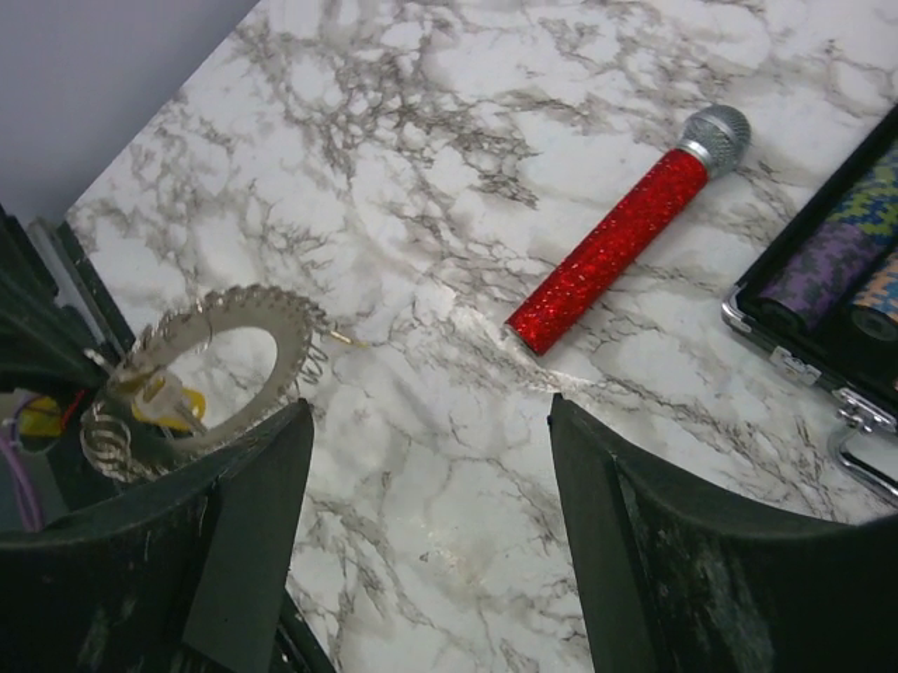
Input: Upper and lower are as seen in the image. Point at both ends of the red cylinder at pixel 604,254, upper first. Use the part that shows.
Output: 698,159 and 521,339
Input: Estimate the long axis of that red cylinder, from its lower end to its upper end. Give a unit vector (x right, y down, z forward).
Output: x=0.70, y=-0.71, z=-0.04
